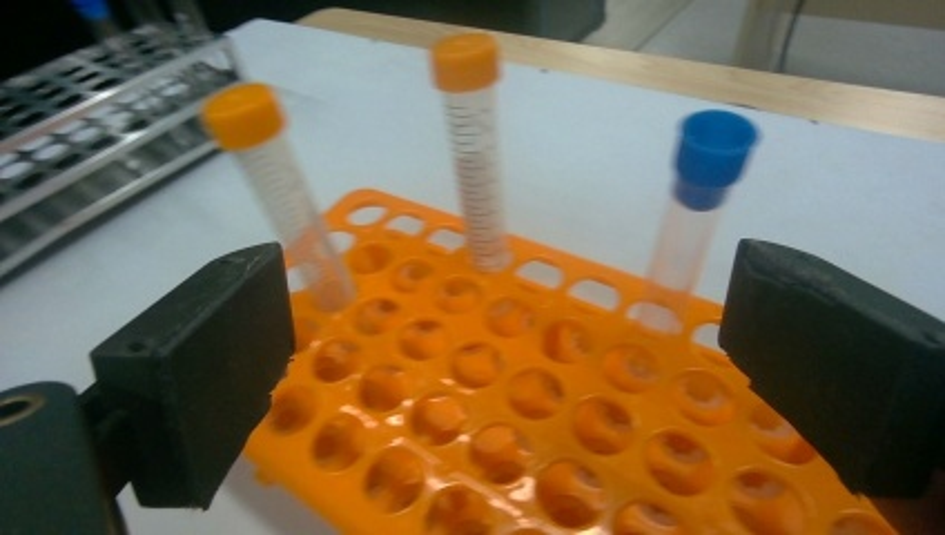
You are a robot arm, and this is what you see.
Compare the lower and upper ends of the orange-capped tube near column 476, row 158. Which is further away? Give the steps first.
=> Ends: lower column 489, row 271; upper column 462, row 34
Axis, upper to lower (right, down, forward): (0.11, 0.73, 0.68)
Result: lower
